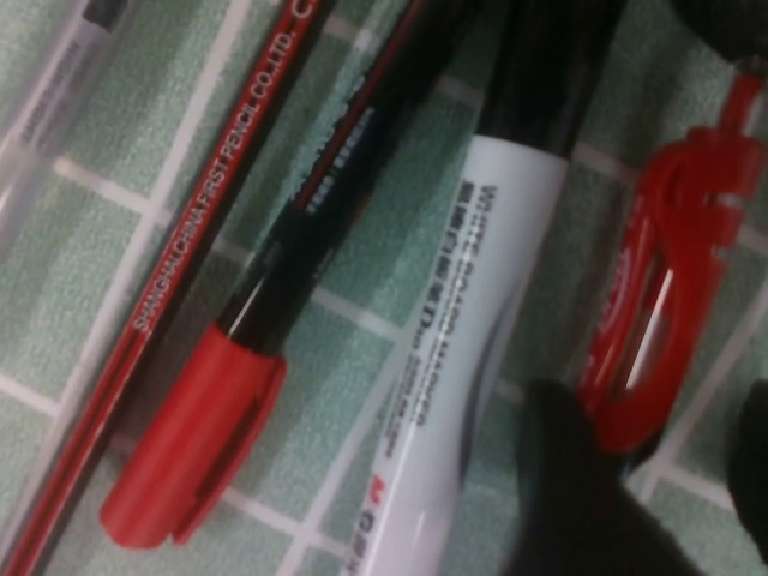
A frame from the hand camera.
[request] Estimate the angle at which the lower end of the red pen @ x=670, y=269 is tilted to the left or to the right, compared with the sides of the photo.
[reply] to the left by 19 degrees
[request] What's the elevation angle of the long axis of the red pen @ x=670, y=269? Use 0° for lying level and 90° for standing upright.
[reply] 2 degrees
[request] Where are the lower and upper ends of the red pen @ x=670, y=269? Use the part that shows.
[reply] x=608, y=452 and x=737, y=72
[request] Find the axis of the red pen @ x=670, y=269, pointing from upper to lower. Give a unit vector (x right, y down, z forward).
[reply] (-0.27, 0.96, 0.12)
